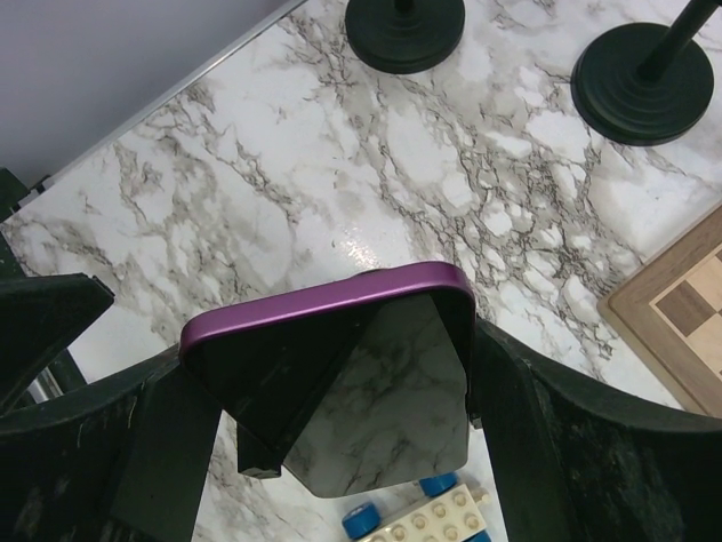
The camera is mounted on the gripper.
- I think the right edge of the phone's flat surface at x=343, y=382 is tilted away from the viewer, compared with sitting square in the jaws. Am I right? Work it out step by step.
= Normal (right, down, forward): [0.14, 0.71, -0.69]
Line between the fingertips: [1.00, -0.01, -0.02]
Result: yep
